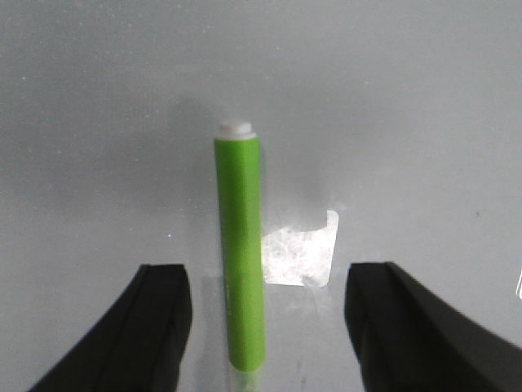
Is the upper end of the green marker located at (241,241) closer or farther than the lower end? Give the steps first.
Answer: Ends: upper (234,122); lower (249,371)
Axis, lower to upper (right, down, forward): x=-0.04, y=-0.95, z=-0.31
Result: closer
